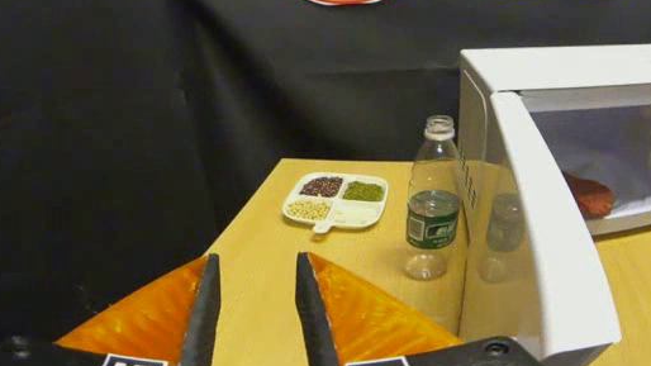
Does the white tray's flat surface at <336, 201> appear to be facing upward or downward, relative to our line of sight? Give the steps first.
Normal (right, down, forward): [-0.01, -0.83, -0.55]
Result: Up.
